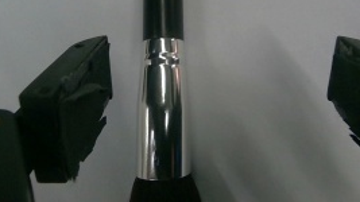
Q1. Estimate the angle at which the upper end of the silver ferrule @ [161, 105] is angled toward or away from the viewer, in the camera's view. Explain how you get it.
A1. Ends: upper [162, 38]; lower [161, 179]
Axis, lower to upper (right, down, forward): (-0.02, -1.00, 0.06)
Result: away from the viewer by 3 degrees

